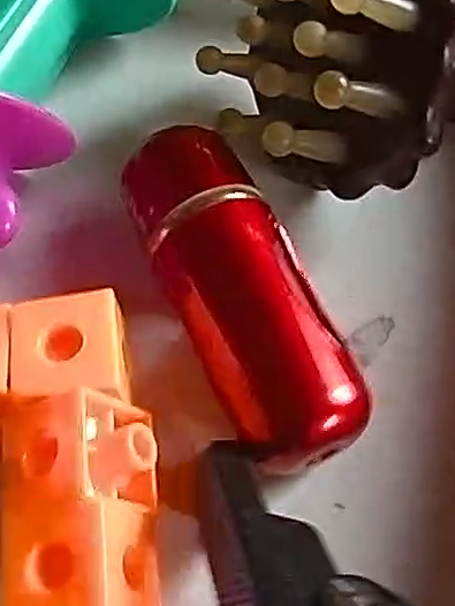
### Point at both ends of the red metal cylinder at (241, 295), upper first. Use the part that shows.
(157, 132) and (318, 461)

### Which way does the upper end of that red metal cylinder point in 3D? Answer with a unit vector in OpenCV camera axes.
x=-0.41, y=-0.85, z=0.33

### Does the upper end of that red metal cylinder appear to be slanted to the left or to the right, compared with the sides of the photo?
to the left

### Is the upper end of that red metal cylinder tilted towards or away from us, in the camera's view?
away from us

